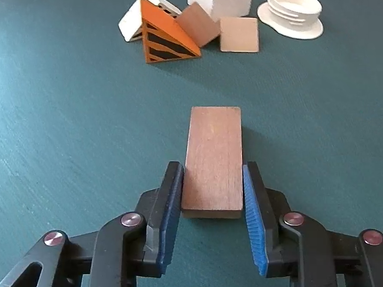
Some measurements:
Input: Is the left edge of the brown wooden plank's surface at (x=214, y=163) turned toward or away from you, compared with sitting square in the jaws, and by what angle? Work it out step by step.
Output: Normal (right, down, forward): (-0.07, -0.61, -0.79)
Line between the fingertips: (1.00, 0.01, -0.08)
Result: away from me by 1 degree
